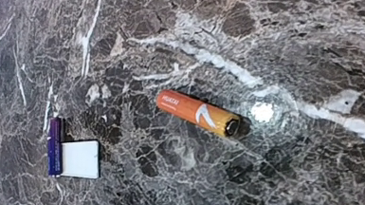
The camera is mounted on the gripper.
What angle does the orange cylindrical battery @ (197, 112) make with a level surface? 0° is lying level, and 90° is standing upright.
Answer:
0°
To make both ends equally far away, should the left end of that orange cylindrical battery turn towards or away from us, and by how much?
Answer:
Turn it 40° towards us
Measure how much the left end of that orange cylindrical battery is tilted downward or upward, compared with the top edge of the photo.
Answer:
23° upward
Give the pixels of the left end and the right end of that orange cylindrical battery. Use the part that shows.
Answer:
(158, 95) and (237, 130)
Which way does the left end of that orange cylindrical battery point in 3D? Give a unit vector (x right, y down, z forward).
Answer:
(-0.69, -0.29, 0.67)
